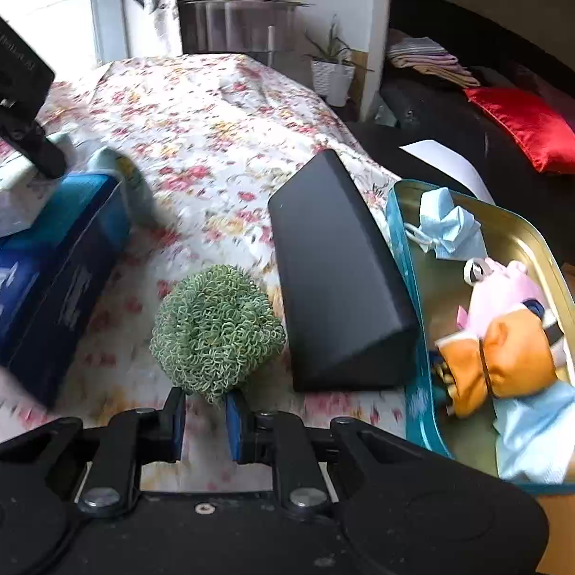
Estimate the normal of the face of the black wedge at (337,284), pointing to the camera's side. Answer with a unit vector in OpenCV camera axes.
x=-0.69, y=-0.41, z=-0.59

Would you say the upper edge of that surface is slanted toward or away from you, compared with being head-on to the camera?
away

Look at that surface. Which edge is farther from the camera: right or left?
left

